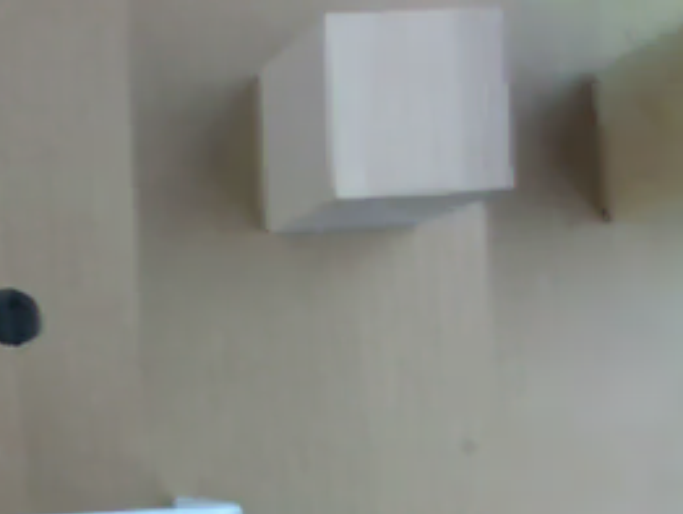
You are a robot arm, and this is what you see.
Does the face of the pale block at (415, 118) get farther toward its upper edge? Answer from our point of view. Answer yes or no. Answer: Yes
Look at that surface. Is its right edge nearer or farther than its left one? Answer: Farther
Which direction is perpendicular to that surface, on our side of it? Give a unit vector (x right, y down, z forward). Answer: [0.40, -0.16, -0.90]
